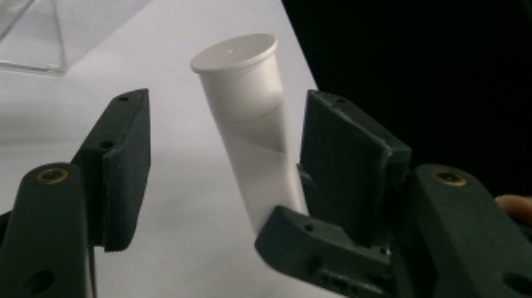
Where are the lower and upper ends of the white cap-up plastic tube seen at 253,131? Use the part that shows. 281,225 and 227,40
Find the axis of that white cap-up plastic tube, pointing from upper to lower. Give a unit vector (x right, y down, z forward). (0.21, 0.79, 0.57)
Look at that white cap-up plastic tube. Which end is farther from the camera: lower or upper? lower
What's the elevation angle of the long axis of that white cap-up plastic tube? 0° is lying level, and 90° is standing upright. 19 degrees
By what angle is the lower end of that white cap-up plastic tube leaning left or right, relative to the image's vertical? 16 degrees right
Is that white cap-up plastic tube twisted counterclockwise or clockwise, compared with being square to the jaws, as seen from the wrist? counterclockwise
